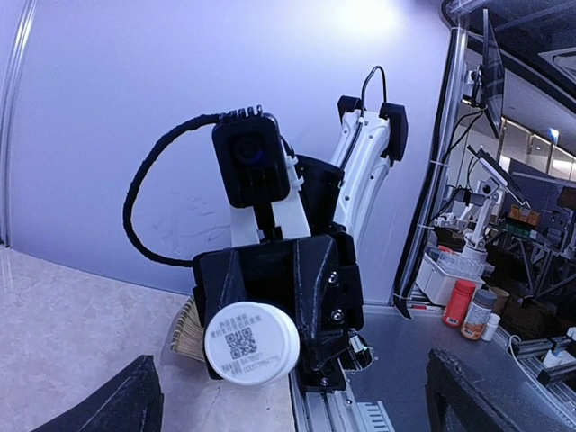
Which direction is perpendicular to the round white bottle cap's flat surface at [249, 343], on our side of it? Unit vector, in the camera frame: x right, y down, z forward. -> [-0.04, -0.35, -0.94]
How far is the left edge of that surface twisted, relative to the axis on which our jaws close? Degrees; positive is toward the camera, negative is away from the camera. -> -1
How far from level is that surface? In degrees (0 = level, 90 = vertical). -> 59°.
